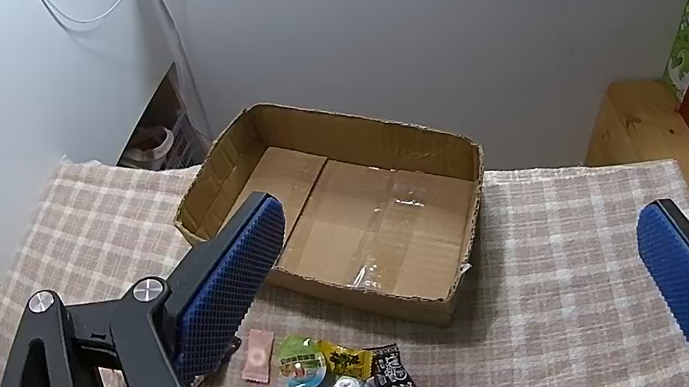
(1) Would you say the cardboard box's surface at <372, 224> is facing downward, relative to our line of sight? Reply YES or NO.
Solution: NO
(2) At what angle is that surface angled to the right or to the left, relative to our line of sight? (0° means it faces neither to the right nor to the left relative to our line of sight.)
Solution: to the left by 10 deg
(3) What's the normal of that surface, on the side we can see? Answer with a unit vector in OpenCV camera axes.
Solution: [-0.19, -0.58, -0.80]
